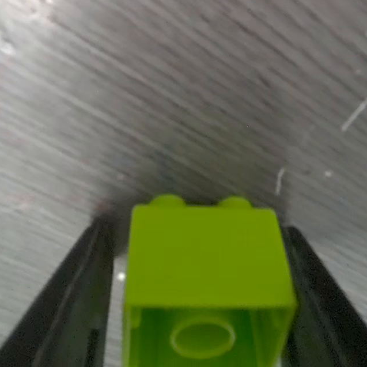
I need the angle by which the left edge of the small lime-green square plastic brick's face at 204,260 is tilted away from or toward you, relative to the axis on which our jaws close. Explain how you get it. Normal (right, down, forward): x=0.03, y=-0.51, z=-0.86
Line between the fingertips: x=1.00, y=0.02, z=-0.04
Result: Toward me by 3 degrees.
